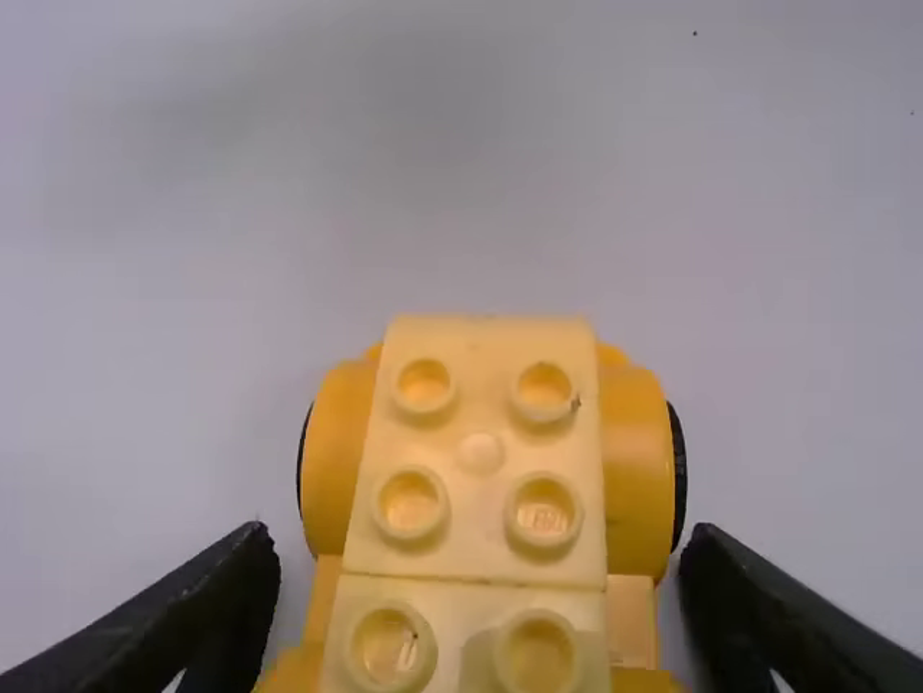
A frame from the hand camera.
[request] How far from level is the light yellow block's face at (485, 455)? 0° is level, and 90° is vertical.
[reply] 2°
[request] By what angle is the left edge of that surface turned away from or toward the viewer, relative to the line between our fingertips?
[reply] Away by 1°
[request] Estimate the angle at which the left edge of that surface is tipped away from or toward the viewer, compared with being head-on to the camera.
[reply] Away by 1°
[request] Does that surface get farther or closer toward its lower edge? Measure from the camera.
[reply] Closer
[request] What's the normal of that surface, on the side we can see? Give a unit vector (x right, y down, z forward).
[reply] (-0.05, -0.55, -0.83)
